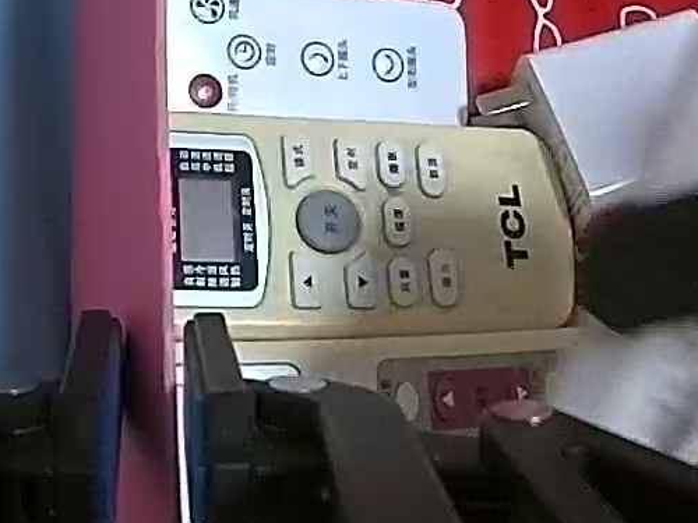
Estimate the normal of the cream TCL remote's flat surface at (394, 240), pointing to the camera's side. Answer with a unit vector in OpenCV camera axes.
[0.33, -0.28, -0.90]
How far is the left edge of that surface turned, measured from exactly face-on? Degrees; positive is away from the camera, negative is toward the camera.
-23
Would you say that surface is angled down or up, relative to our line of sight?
Up
